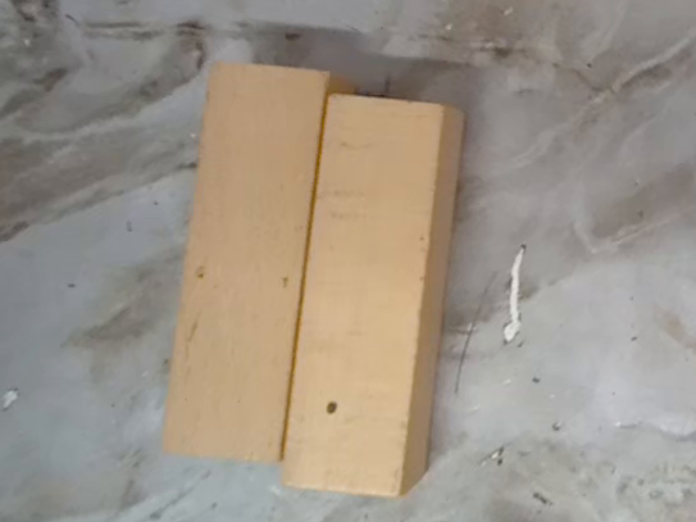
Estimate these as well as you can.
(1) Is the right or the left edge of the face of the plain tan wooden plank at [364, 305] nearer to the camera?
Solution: the right edge
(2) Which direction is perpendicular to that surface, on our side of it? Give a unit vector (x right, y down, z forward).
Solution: x=-0.42, y=0.05, z=-0.91
